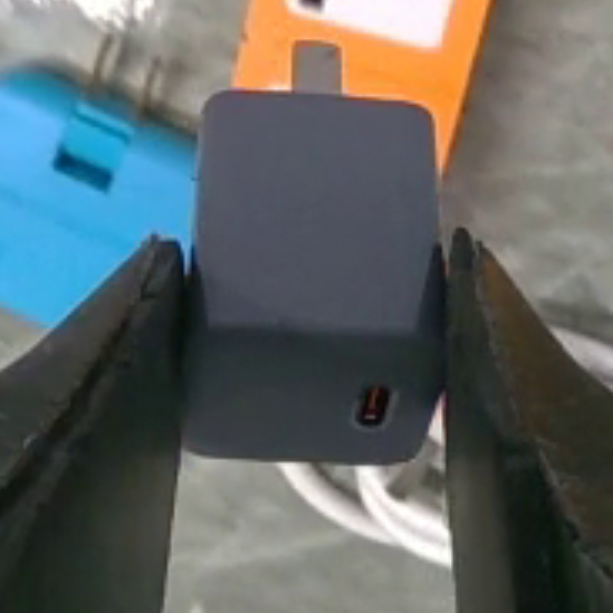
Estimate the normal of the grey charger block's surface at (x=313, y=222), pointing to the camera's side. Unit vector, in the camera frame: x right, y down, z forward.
x=0.10, y=-0.47, z=-0.88
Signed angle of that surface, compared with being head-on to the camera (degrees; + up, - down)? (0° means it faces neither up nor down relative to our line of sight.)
32
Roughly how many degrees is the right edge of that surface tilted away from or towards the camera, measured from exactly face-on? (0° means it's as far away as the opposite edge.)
away by 7 deg
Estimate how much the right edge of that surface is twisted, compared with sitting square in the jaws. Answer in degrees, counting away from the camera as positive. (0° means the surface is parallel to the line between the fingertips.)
8
